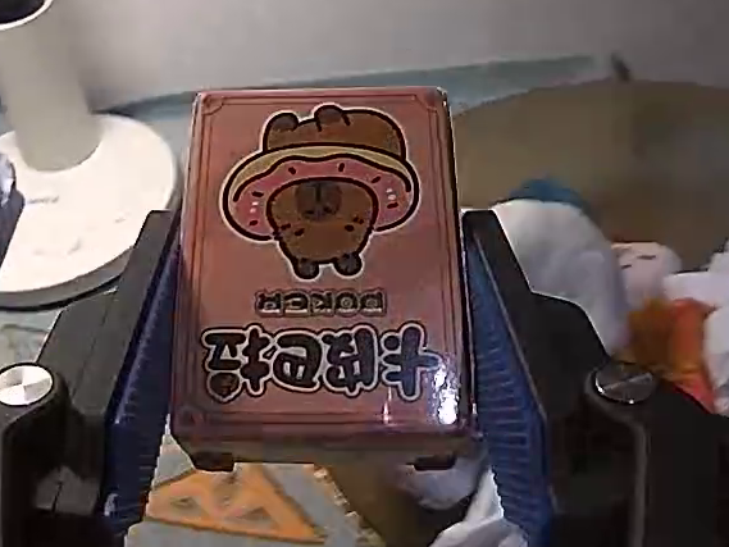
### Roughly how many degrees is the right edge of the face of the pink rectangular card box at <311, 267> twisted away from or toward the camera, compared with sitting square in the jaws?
5° toward

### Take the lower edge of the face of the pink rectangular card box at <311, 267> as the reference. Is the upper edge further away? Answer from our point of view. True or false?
True

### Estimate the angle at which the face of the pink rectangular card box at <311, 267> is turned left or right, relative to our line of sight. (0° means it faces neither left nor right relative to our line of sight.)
5° left

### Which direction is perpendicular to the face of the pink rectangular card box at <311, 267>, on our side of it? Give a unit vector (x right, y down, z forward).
(-0.02, -0.30, -0.95)

